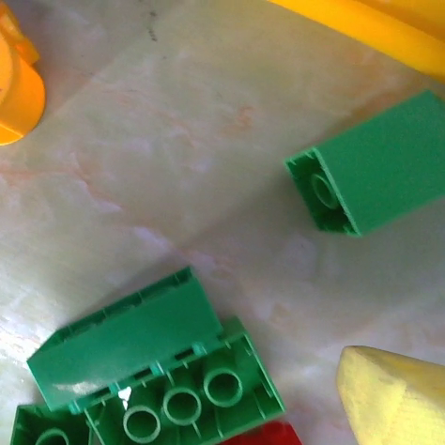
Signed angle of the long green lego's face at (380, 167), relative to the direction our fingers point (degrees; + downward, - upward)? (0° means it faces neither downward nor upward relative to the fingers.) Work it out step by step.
Normal (right, down, forward): (0.13, 0.03, -0.99)
Fingers: (-0.18, -0.41, 0.89)
Result: -23
